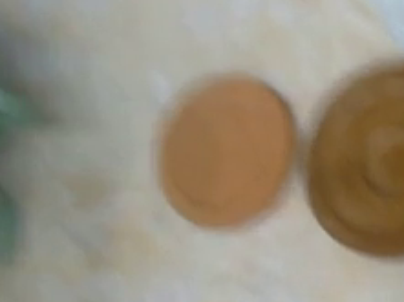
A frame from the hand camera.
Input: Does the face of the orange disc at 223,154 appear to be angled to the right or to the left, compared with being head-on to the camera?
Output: left
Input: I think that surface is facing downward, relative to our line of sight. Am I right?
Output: no
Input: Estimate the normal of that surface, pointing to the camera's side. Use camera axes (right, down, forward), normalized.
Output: (-0.62, -0.27, -0.74)
